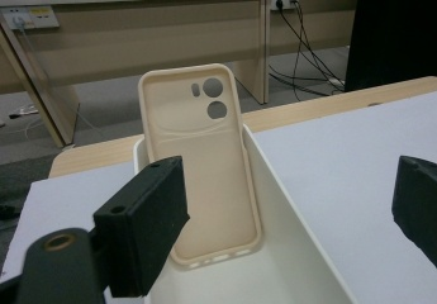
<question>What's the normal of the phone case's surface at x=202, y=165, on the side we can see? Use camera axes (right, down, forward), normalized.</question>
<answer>[0.02, -0.01, -1.00]</answer>
